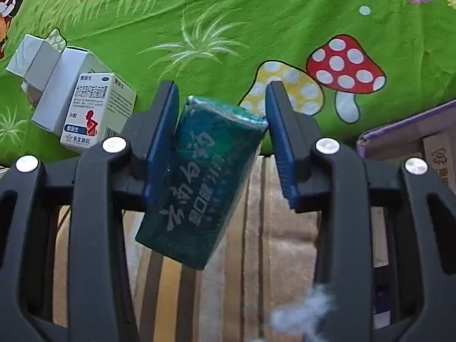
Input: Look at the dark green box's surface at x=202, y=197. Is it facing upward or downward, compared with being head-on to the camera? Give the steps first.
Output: Normal (right, down, forward): [0.03, 0.30, -0.95]
Result: Downward.
